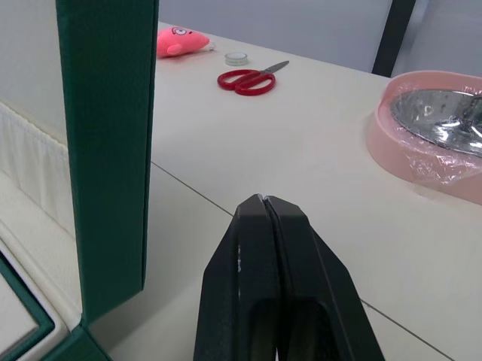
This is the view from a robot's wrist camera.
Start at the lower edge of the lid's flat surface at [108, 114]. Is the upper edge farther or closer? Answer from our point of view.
closer
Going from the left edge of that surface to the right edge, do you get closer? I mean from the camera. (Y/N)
N
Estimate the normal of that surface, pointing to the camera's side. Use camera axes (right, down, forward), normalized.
(0.68, 0.41, -0.61)
